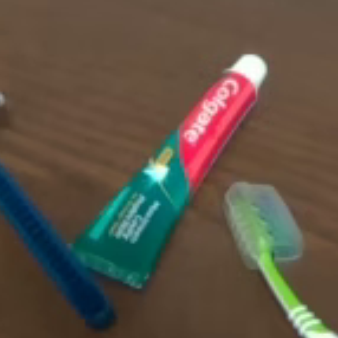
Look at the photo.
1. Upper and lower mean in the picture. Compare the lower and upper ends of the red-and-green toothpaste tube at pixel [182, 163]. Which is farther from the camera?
The upper end
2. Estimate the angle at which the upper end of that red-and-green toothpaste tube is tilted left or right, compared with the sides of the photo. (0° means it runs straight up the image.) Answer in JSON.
{"direction": "right", "degrees": 37}
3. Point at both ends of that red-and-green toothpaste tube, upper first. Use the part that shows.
[259, 58] and [99, 274]
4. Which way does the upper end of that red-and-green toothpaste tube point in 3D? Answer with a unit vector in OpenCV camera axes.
(0.49, -0.65, 0.58)
